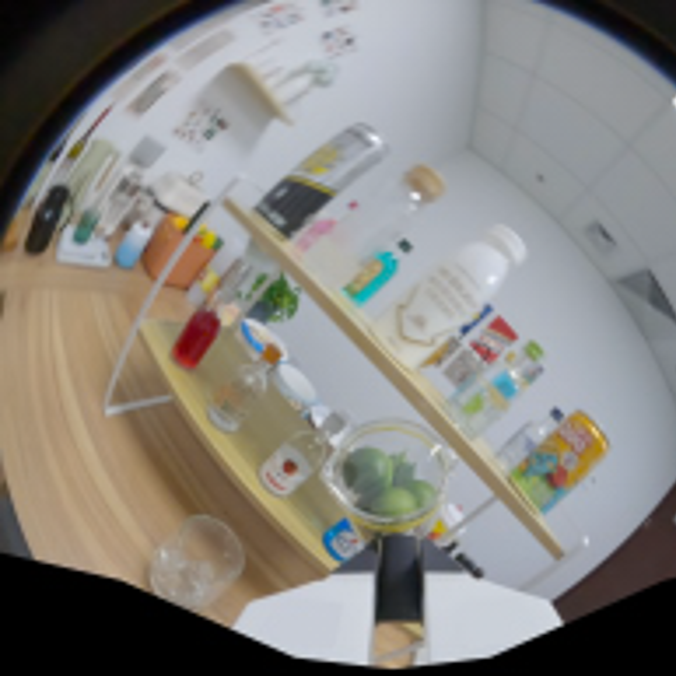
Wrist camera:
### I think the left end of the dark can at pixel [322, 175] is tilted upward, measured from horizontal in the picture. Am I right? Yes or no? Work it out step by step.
Ends: left [272, 221]; right [377, 134]
Result: No

